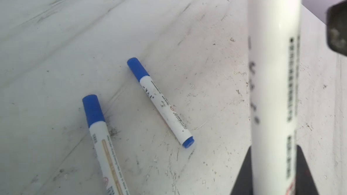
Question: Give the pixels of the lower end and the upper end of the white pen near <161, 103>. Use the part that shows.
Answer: <191, 144> and <129, 59>

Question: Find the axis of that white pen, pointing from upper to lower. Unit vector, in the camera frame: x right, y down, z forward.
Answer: x=0.54, y=0.72, z=-0.42

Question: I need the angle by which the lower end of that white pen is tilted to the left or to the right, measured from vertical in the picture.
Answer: To the right by 36 degrees.

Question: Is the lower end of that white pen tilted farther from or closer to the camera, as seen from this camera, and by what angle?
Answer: Closer to the camera by 27 degrees.

